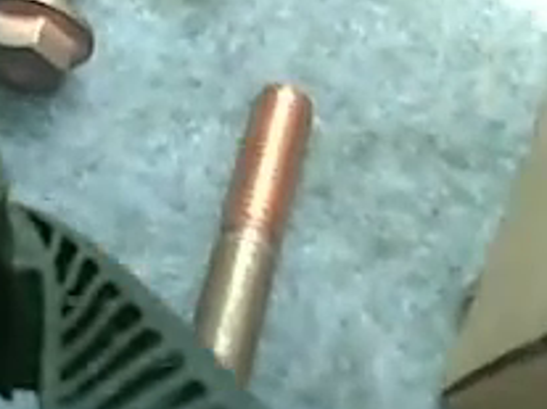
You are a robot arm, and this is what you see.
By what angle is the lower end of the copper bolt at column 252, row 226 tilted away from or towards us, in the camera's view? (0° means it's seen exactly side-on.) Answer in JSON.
{"direction": "towards", "degrees": 26}
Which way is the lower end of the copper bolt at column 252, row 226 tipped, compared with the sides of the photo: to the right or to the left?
left
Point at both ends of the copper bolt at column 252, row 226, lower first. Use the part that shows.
column 213, row 372 and column 290, row 85
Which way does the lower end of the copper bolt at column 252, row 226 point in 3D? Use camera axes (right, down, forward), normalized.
[-0.24, 0.86, -0.45]
